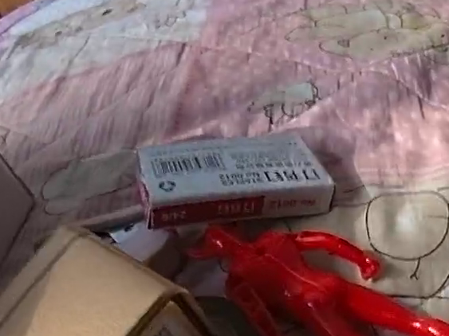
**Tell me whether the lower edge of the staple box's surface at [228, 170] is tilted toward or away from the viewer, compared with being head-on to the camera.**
Toward the viewer

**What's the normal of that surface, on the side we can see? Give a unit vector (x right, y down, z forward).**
x=0.07, y=-0.81, z=-0.58

